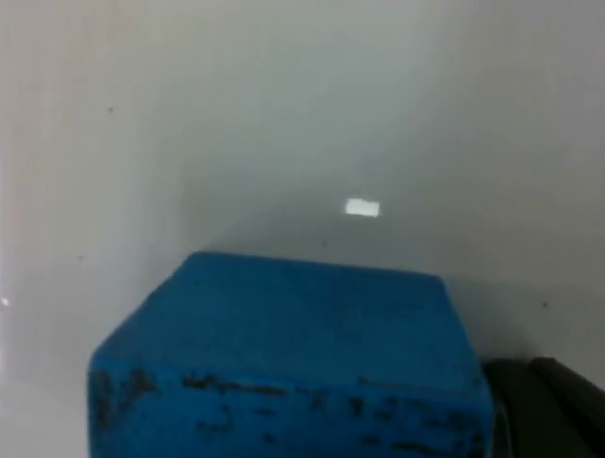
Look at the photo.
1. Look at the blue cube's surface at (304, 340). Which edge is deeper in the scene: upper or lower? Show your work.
Normal (right, down, forward): (0.07, -0.95, -0.29)
Result: Upper.
